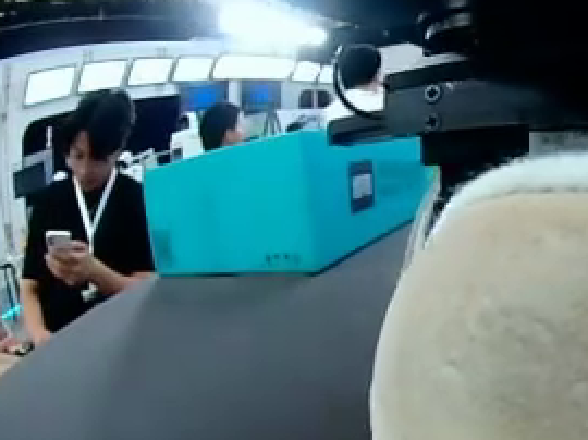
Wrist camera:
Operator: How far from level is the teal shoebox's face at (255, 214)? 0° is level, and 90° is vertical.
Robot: 89 degrees
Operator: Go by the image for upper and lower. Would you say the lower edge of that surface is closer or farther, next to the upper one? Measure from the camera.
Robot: farther
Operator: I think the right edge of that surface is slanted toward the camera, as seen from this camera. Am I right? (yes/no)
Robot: yes
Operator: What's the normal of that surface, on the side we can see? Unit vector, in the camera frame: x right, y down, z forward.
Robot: (-0.60, 0.23, -0.76)
